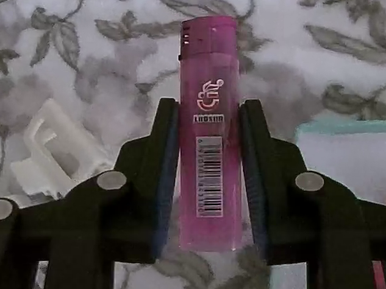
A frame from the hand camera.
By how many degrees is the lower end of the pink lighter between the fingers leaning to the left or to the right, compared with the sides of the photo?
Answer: 1° right
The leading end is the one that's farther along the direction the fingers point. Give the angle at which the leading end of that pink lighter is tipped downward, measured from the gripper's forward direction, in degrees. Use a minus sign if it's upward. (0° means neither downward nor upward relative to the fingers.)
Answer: -48
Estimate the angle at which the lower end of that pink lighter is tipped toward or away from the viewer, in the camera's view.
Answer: 9° toward
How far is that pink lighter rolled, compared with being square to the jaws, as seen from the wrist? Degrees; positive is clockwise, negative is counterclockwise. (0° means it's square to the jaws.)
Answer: -1
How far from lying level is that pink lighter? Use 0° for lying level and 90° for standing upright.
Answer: 6°
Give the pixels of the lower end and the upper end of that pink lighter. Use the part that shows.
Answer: (211, 251) and (206, 16)
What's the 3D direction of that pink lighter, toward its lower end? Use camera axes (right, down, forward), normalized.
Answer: (0.01, 0.99, -0.11)
